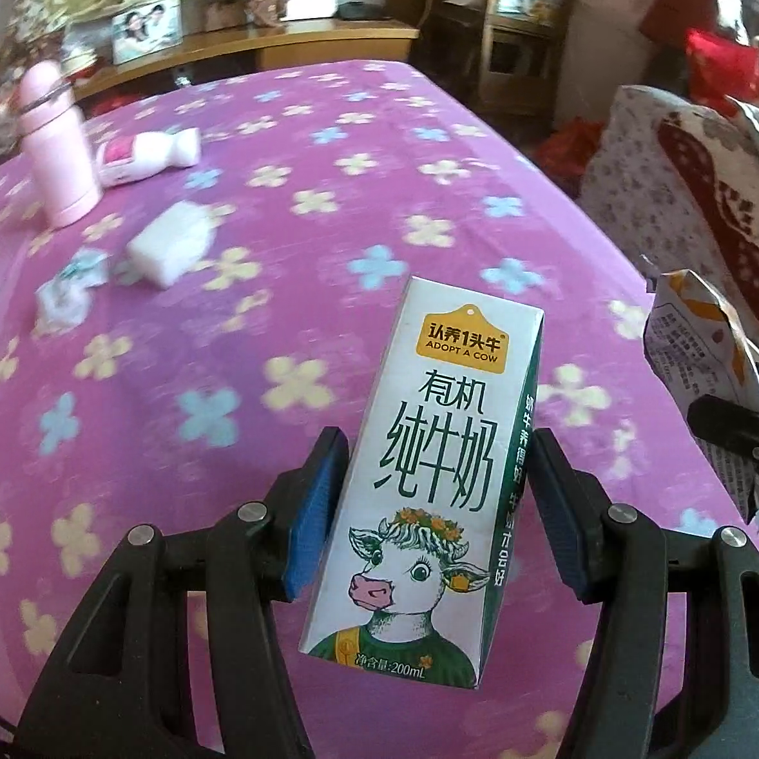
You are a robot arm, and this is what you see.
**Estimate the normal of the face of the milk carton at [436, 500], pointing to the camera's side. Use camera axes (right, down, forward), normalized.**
[-0.05, -0.39, -0.92]

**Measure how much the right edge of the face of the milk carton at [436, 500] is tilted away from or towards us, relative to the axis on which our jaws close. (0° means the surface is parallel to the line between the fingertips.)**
away by 4°

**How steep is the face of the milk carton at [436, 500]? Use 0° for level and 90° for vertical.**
9°

